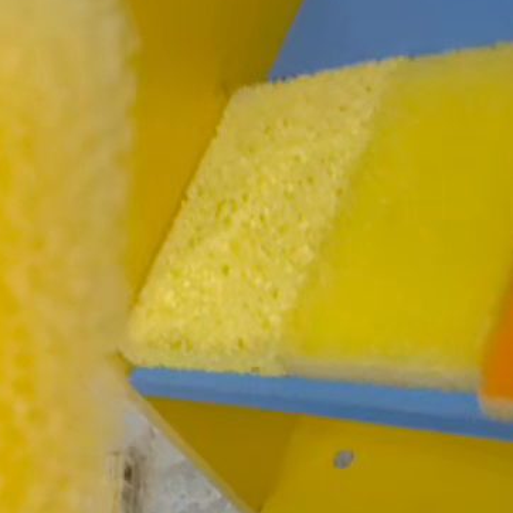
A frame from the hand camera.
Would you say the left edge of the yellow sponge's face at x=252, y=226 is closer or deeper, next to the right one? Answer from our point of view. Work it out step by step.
Normal (right, down, forward): (-0.46, -0.57, -0.68)
Result: Deeper.
